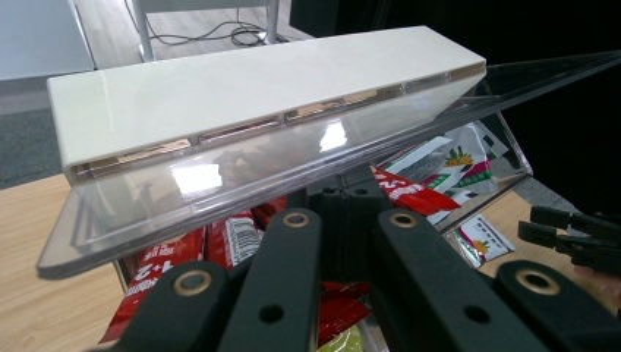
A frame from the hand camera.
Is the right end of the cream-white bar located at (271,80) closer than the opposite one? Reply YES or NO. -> NO
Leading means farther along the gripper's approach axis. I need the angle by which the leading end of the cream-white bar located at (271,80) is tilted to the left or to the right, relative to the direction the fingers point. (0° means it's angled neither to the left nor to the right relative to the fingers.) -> 56 degrees right
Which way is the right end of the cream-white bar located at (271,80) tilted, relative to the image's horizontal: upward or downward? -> Up
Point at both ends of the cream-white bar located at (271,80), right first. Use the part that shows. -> (483,37) and (45,128)
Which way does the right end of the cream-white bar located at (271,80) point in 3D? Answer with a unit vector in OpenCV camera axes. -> [0.82, -0.32, 0.48]
